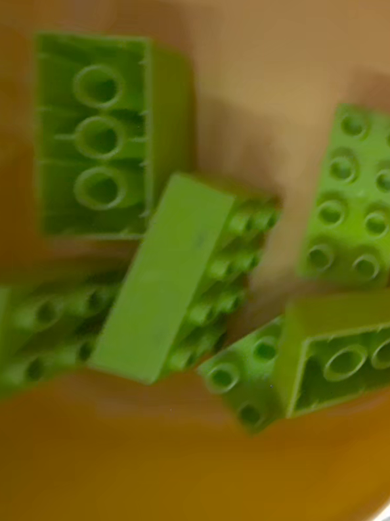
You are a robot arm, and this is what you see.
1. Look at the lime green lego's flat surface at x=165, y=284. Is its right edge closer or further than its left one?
Closer
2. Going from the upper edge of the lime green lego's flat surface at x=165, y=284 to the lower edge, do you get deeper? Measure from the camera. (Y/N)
Y
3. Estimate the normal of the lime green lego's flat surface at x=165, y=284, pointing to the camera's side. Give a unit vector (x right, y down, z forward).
[-0.46, 0.10, -0.88]
